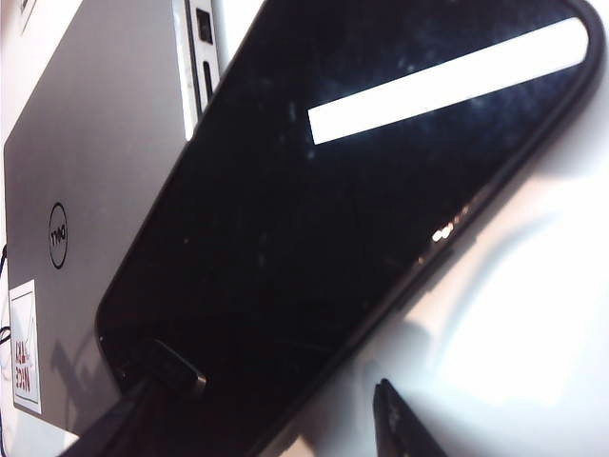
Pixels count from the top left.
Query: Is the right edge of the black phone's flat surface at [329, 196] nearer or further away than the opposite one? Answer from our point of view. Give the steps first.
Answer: Normal (right, down, forward): (-0.62, -0.03, -0.78)
Result: Nearer.
